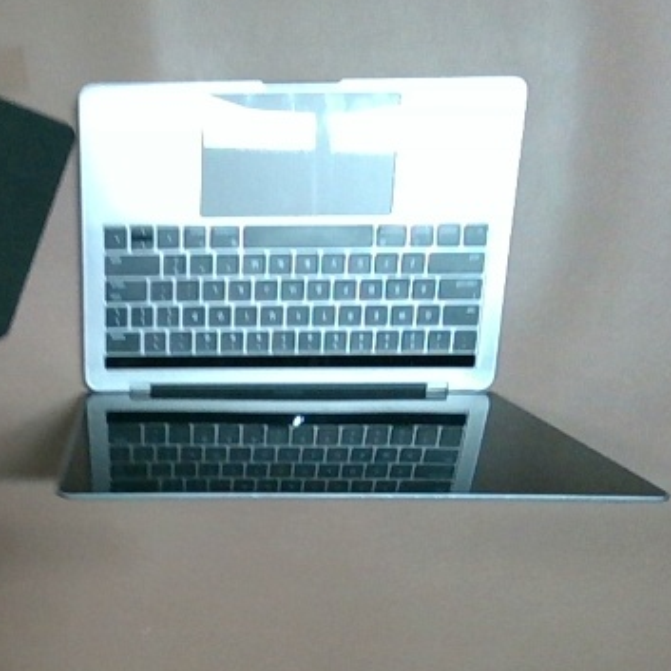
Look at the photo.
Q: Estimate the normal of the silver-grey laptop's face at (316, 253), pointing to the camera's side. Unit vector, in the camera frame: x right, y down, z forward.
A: [0.25, 0.09, -0.96]
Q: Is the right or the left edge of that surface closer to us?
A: Left
